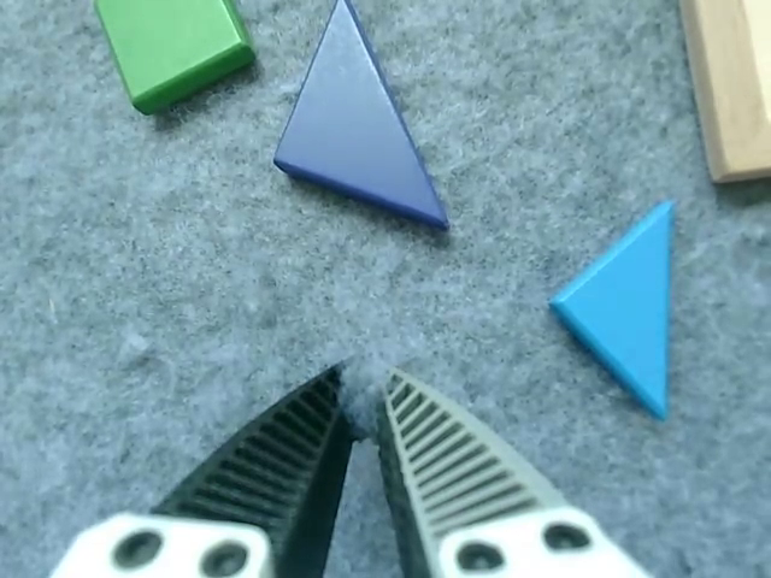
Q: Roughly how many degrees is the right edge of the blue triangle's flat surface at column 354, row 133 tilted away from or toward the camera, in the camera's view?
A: toward by 13°
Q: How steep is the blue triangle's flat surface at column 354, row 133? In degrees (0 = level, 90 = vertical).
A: 1°
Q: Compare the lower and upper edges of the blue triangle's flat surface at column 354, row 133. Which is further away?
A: upper
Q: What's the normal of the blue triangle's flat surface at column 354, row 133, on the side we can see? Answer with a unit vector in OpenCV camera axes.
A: (-0.15, -0.10, -0.98)
